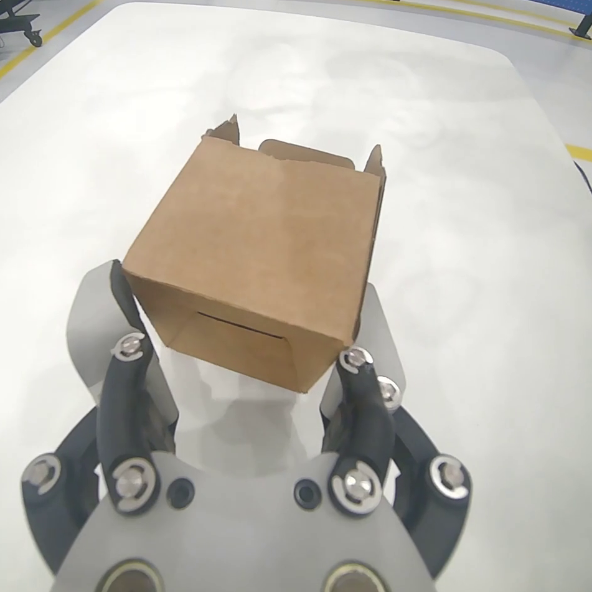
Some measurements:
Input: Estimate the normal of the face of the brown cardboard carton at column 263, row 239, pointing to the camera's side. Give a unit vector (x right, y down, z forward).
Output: [0.14, -0.45, -0.88]
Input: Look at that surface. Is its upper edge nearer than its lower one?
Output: no
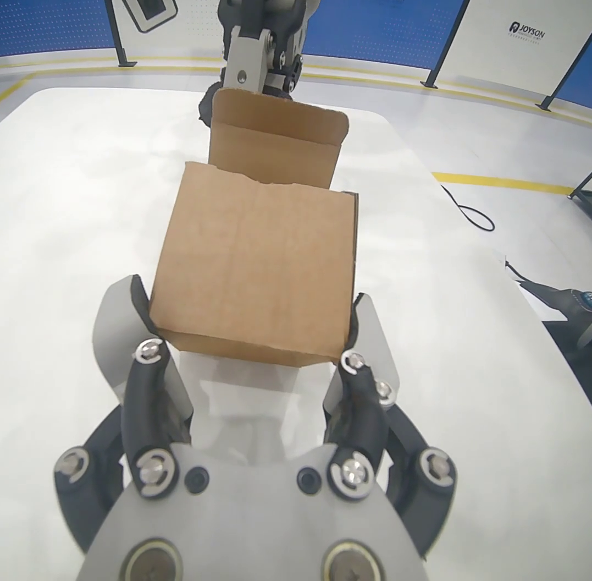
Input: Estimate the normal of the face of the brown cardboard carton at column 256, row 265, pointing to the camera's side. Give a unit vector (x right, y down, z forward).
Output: [0.19, -0.35, -0.92]
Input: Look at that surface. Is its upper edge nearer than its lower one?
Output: no
